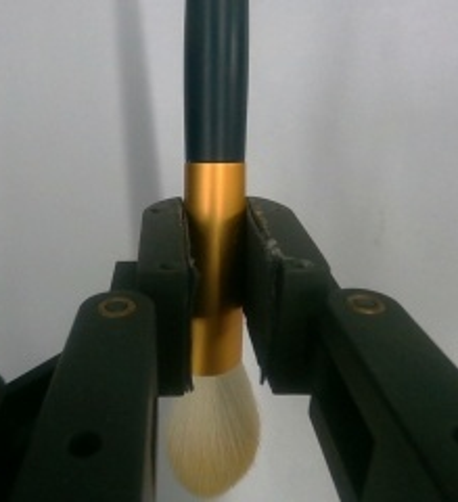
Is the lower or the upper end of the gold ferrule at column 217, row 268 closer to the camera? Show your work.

Ends: upper column 217, row 163; lower column 218, row 375
Axis, lower to upper (right, down, forward): (0.00, -0.96, -0.28)
Result: Upper

